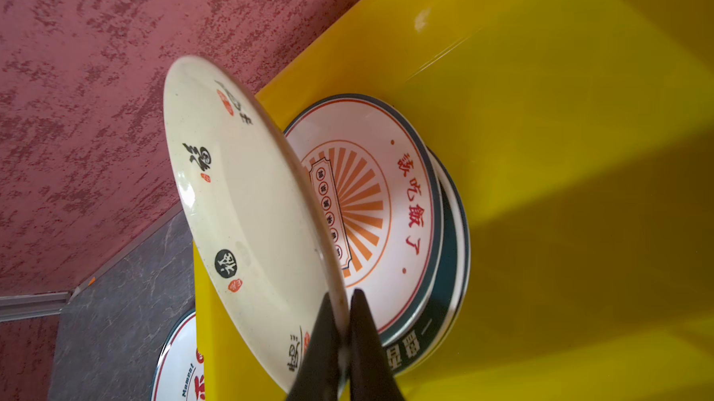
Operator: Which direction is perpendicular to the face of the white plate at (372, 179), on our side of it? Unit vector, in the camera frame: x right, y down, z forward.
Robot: x=-0.60, y=0.08, z=-0.80
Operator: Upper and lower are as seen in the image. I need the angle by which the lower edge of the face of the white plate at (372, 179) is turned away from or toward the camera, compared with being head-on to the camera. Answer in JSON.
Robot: {"direction": "away", "degrees": 1}
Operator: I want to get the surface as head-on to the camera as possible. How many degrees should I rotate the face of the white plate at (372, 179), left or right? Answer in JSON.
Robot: {"turn": "right", "degrees": 33}
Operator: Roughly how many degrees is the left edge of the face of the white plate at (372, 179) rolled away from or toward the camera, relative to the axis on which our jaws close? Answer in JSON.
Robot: {"direction": "away", "degrees": 41}
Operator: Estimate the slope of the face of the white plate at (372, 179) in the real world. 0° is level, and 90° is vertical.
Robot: 14°.
